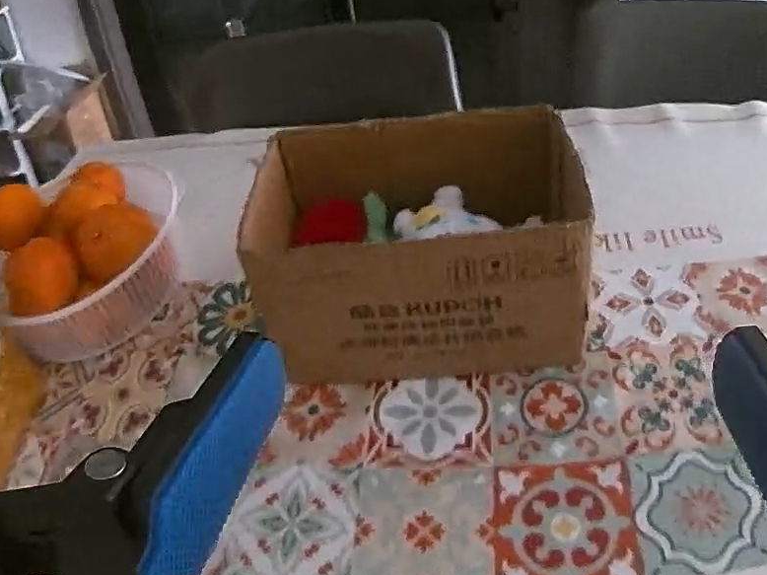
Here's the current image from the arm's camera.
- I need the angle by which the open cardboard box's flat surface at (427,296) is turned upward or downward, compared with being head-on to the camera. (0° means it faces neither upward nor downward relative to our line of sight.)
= 48° down
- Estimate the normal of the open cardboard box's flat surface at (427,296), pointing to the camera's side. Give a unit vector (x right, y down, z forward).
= x=-0.06, y=0.73, z=-0.68
